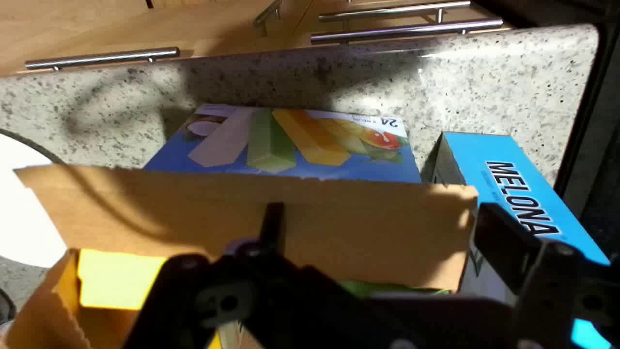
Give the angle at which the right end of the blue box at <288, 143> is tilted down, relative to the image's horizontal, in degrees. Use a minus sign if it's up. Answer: 3
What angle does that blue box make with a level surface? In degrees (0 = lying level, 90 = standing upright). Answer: 5 degrees.
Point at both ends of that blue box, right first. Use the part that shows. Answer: <423, 150> and <145, 135>
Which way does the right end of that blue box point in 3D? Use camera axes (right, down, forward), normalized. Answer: x=1.00, y=0.05, z=0.01
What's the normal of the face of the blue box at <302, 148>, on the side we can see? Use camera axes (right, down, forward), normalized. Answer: x=0.06, y=-0.82, z=-0.57
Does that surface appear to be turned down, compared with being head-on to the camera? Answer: No.
